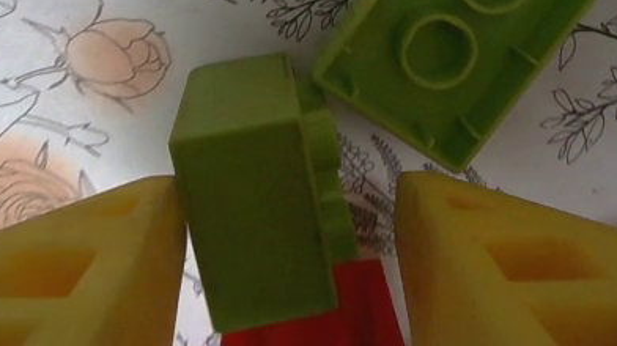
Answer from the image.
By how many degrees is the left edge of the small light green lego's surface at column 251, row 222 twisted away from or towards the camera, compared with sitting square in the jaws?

1 degree towards the camera.

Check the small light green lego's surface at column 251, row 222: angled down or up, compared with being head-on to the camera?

Down.

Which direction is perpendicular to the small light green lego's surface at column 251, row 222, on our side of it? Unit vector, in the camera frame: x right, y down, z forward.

(0.06, 0.52, -0.85)

